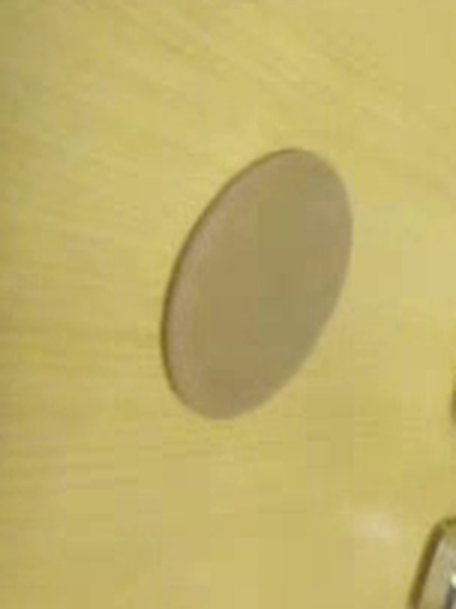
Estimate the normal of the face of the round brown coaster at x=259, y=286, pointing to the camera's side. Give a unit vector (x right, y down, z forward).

(0.78, 0.33, -0.53)

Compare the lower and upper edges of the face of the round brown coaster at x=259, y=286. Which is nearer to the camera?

the upper edge

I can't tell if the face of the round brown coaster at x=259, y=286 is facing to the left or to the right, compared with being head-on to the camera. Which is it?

to the right

